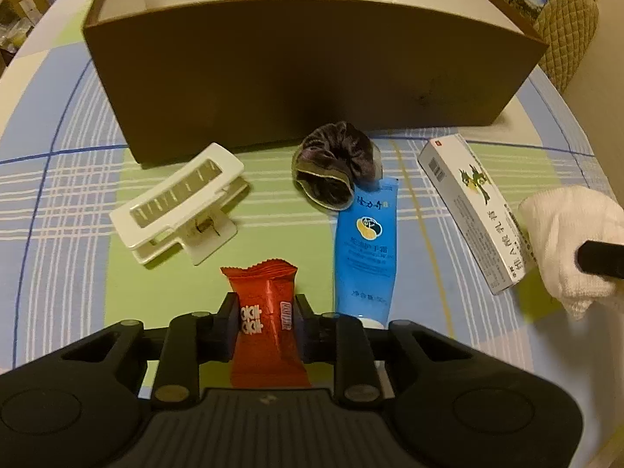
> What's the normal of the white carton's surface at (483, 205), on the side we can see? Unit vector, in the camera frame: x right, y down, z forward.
(0.17, -0.43, -0.89)
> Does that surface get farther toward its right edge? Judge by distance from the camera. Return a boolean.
True
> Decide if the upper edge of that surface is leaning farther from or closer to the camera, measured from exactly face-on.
Farther from the camera
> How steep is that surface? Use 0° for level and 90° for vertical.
3°
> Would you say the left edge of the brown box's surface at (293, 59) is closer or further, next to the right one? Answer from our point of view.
Closer
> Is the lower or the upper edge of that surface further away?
The lower edge
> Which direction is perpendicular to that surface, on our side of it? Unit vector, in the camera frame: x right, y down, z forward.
(0.27, 0.91, -0.32)
